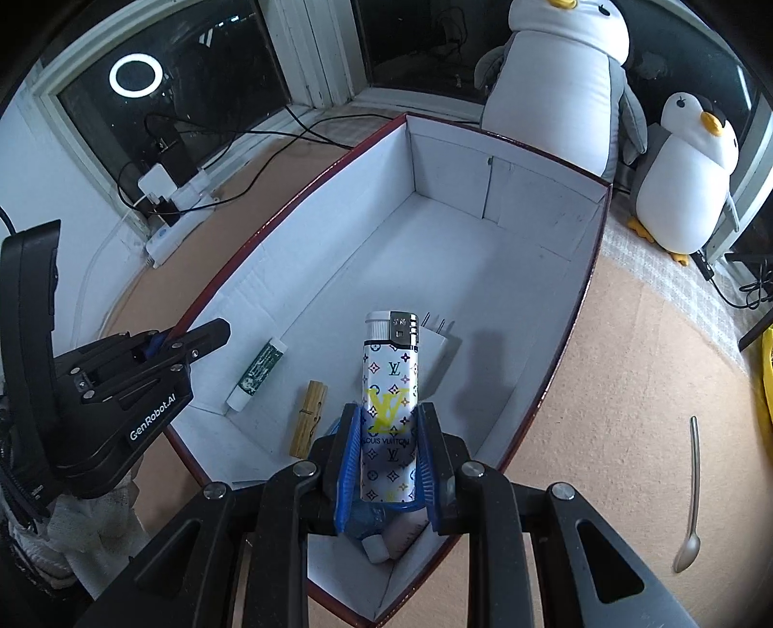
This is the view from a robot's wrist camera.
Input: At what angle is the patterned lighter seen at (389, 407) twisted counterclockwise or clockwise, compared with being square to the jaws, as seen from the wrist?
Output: 1 degree clockwise
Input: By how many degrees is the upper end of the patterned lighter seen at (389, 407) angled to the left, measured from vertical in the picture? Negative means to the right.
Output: -1
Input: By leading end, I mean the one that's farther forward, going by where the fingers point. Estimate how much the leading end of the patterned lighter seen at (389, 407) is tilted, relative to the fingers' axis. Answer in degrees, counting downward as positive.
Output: -64
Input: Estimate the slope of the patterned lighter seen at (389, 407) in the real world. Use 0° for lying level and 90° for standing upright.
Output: 13 degrees
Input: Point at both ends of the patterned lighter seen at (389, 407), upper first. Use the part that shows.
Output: (390, 310) and (387, 503)
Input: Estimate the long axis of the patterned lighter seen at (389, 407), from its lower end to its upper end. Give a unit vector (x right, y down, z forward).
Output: (0.02, -0.96, 0.26)
